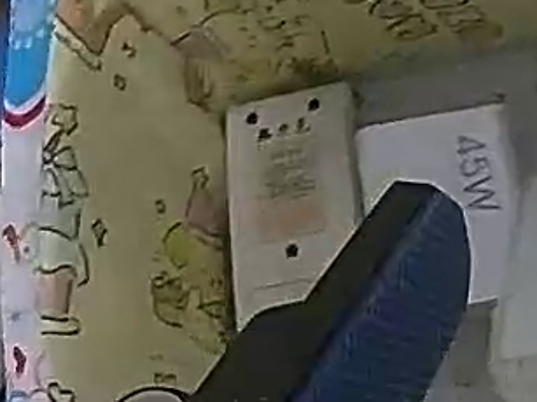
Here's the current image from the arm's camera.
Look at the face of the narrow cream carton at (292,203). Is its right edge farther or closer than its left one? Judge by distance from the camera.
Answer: closer
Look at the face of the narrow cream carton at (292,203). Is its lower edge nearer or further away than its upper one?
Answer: nearer
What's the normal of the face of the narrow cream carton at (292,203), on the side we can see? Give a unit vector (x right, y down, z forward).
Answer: (-0.51, -0.26, -0.82)
